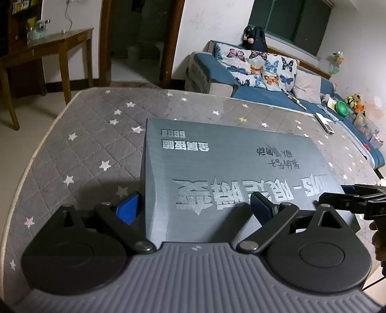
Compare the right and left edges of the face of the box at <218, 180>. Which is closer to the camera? Left.
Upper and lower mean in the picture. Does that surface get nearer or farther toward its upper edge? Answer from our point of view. Farther.
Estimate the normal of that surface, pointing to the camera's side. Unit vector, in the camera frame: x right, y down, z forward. (0.22, -0.63, -0.75)
